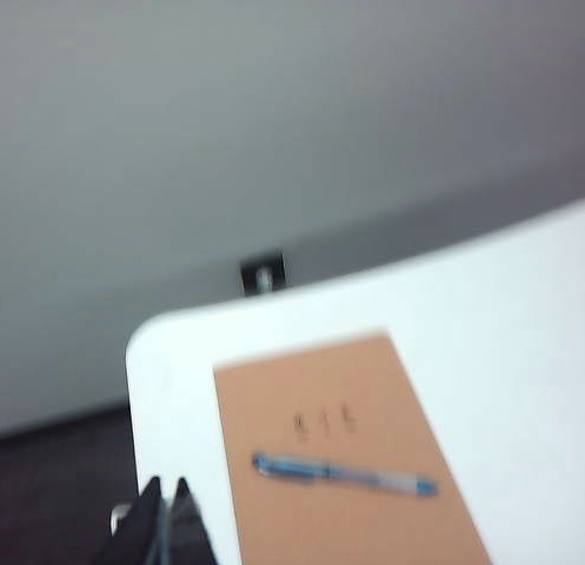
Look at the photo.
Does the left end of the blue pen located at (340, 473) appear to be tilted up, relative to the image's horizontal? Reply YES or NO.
YES

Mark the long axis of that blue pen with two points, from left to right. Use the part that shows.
(251, 460) and (437, 488)

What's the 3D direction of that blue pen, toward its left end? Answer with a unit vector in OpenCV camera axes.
(-0.99, -0.05, 0.13)

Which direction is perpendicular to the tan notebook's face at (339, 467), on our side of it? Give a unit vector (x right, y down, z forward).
(-0.08, -0.69, -0.72)

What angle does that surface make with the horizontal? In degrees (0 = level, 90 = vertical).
0°

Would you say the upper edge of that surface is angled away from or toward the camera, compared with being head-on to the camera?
Away from the camera

